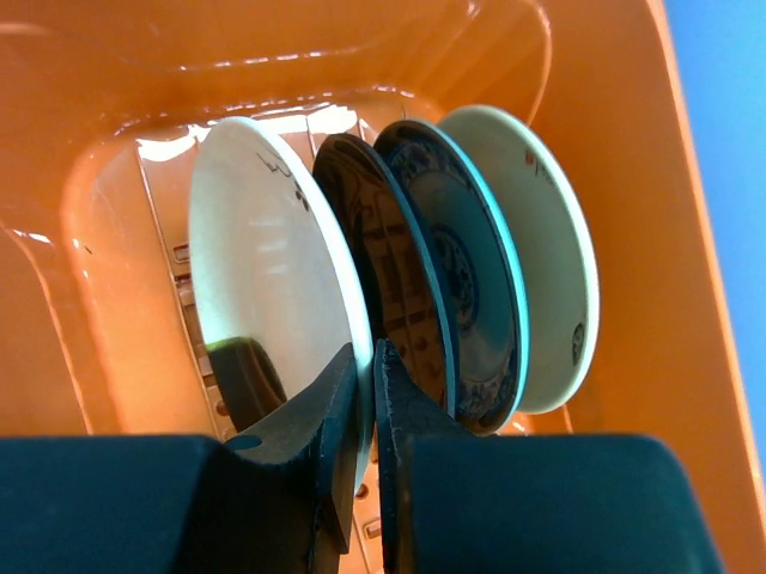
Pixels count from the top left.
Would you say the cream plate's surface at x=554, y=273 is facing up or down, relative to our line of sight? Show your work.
Normal (right, down, forward): [-0.94, 0.22, -0.28]
Result: Down

